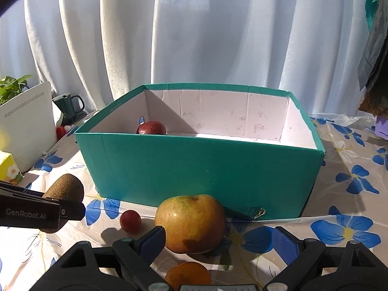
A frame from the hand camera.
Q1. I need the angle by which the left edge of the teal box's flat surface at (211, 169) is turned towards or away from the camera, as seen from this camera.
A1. Away by 12 degrees

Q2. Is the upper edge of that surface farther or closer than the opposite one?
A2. Closer

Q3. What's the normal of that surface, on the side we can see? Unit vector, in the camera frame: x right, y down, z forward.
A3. x=-0.23, y=0.53, z=-0.82

